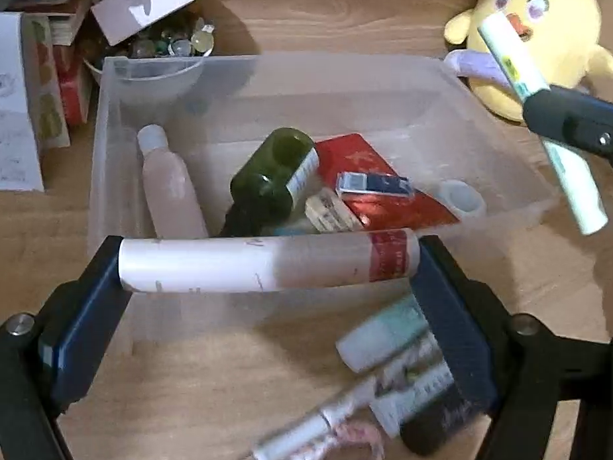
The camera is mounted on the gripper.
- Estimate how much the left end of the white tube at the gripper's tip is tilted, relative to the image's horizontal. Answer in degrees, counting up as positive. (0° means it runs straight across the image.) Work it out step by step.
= Ends: left (118, 267); right (419, 251)
Result: -3
